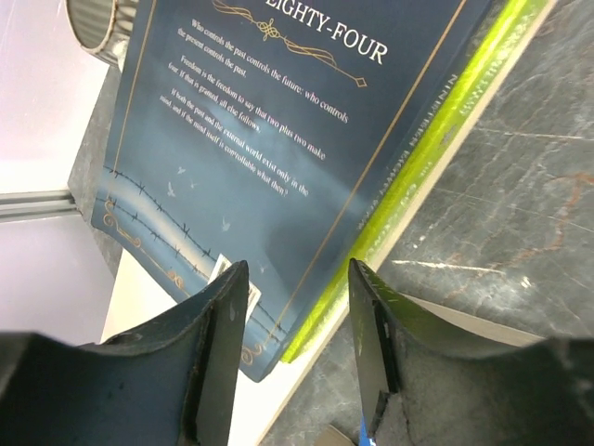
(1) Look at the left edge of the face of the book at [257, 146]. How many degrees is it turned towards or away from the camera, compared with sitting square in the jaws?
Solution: 31° away
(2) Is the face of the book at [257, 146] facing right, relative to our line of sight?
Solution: no
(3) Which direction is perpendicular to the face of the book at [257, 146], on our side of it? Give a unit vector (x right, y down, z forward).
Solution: (-0.53, 0.20, -0.83)
